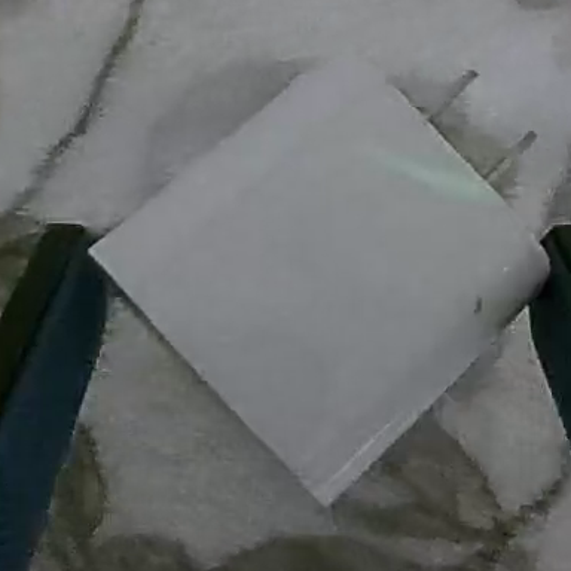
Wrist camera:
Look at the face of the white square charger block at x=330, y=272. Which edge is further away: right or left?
right
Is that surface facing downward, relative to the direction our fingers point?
no
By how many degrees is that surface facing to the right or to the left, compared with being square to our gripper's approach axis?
8 deg right
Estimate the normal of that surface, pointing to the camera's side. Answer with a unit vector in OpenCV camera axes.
(0.10, -0.06, -0.99)
